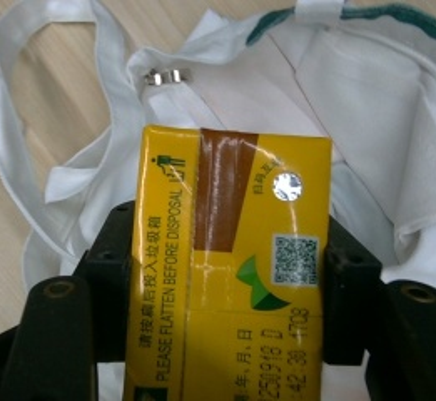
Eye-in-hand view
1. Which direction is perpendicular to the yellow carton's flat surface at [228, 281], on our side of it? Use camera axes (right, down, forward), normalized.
(0.09, -0.07, -0.99)
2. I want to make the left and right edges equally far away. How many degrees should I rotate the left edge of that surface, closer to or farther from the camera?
turn it 7° farther from the camera
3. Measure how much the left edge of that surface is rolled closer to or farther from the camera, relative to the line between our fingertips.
1° farther from the camera
